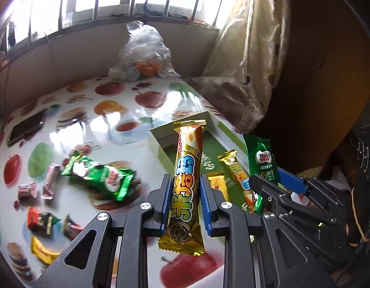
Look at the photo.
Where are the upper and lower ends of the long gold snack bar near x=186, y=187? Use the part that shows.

x=191, y=118 and x=180, y=255

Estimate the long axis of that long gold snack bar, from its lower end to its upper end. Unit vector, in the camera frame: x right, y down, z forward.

[0.08, -0.83, 0.56]

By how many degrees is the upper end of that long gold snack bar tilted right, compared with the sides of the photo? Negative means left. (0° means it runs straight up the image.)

5

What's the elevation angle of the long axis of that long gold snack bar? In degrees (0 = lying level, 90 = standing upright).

7 degrees.

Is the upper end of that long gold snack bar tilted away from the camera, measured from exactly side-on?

Yes.

